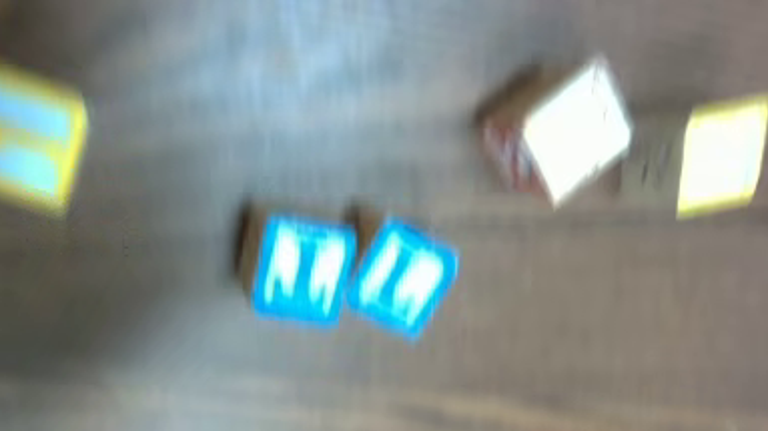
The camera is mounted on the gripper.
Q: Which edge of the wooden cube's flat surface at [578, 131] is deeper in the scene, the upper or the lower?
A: the lower edge
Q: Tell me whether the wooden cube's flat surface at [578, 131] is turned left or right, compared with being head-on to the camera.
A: right
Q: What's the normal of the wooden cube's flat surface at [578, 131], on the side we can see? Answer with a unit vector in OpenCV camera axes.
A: [0.26, 0.24, -0.94]
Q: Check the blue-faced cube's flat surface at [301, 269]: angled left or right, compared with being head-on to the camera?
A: right
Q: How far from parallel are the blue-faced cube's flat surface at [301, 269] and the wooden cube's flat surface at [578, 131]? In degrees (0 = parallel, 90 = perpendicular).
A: 5°
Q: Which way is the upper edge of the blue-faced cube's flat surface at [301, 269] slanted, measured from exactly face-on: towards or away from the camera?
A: towards the camera
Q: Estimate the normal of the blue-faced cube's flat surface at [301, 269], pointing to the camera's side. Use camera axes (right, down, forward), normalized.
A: [0.33, 0.20, -0.92]
